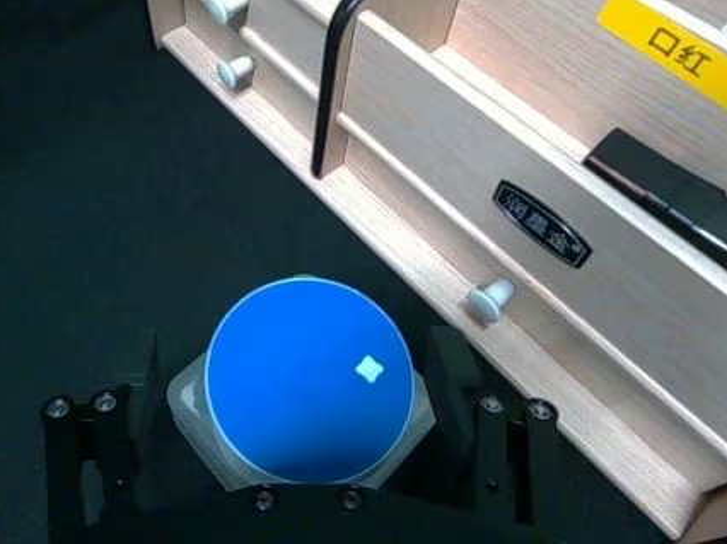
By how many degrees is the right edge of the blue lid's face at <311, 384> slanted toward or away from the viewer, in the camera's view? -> Away by 3°.
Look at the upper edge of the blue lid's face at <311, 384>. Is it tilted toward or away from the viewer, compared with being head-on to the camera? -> Away.
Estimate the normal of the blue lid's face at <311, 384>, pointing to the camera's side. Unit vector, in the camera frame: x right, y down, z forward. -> x=0.11, y=-0.46, z=-0.88
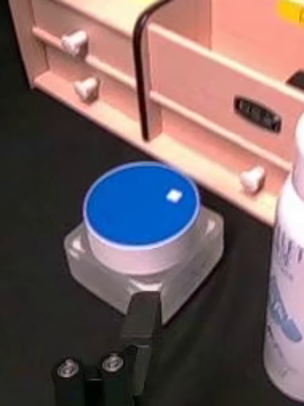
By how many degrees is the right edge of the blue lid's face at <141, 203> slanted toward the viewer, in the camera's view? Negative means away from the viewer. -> 9
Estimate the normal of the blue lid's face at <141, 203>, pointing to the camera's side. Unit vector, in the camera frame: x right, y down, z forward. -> x=-0.10, y=-0.67, z=-0.73
